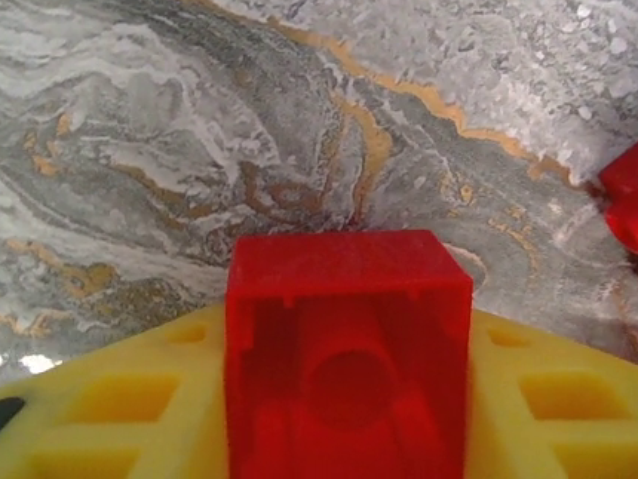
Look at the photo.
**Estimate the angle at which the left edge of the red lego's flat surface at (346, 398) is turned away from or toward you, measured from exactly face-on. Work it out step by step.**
Normal (right, down, forward): (0.07, 0.21, -0.98)
Result: 7° toward me

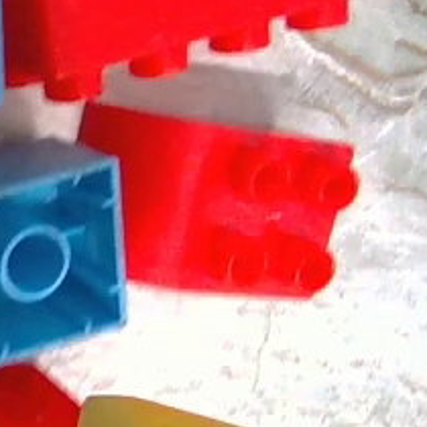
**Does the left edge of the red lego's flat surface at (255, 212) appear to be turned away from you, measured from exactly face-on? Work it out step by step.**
Normal (right, down, forward): (0.63, 0.25, -0.74)
Result: no

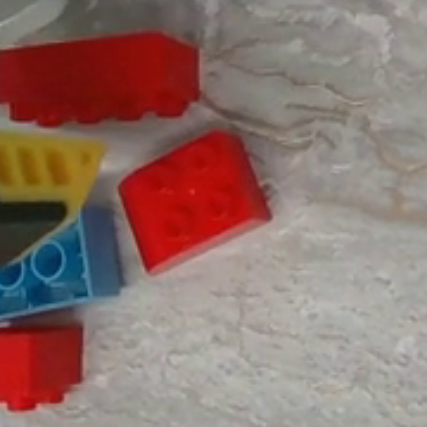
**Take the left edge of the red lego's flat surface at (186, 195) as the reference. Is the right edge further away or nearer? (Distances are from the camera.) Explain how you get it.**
Normal (right, down, forward): (-0.48, 0.03, -0.88)
Result: nearer

